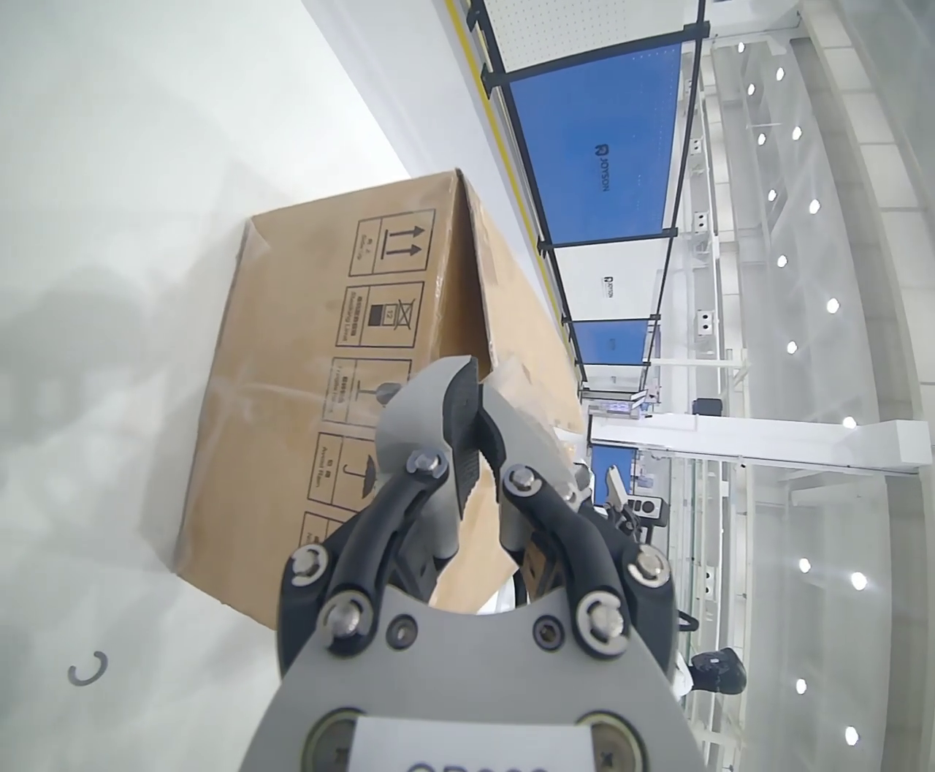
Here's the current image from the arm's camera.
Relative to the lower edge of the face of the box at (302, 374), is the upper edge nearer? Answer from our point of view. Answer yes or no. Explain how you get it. Normal (right, down, forward): [-0.40, -0.18, -0.90]
Result: No.
